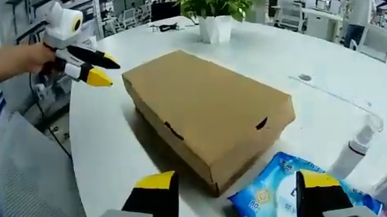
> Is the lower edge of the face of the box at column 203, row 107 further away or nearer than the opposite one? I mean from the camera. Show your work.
Normal (right, down, forward): [-0.16, -0.77, -0.62]
Result: nearer
